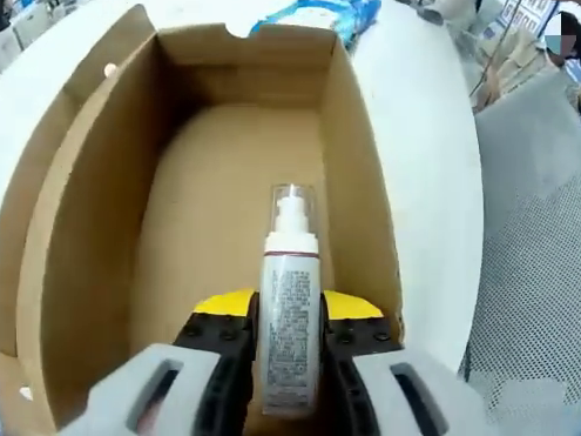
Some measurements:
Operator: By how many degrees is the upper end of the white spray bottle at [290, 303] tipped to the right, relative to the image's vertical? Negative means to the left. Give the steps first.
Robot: Ends: upper [292, 185]; lower [288, 417]
Result: 1
